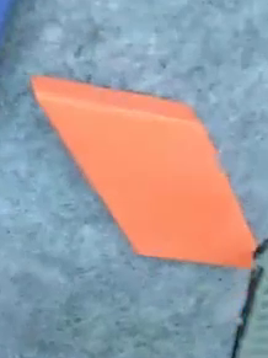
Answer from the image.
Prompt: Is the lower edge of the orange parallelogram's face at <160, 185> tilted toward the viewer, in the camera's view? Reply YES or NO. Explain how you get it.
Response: Normal (right, down, forward): [0.23, 0.57, -0.79]
Result: NO

